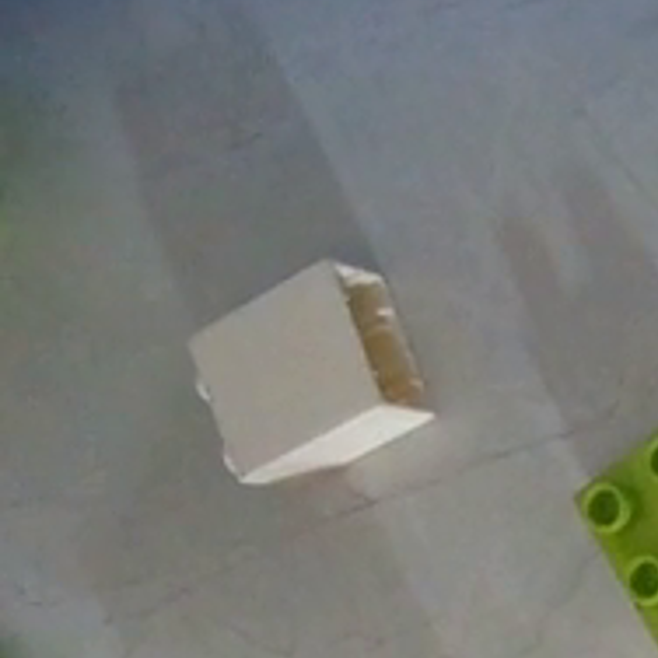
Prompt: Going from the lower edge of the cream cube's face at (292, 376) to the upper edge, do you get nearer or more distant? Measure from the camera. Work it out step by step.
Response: Normal (right, down, forward): x=-0.68, y=-0.13, z=-0.72
Result: more distant

